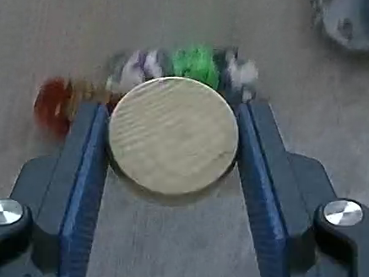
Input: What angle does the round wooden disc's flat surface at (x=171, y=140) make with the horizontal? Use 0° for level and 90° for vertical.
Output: 9 degrees.
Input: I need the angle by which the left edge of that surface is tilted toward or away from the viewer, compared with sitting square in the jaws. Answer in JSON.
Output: {"direction": "away", "degrees": 2}
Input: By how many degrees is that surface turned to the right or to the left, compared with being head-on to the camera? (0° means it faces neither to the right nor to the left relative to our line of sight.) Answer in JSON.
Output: {"direction": "left", "degrees": 1}
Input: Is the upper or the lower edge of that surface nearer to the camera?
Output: The lower edge.
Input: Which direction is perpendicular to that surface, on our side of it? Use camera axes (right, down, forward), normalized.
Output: (0.01, -0.39, -0.92)
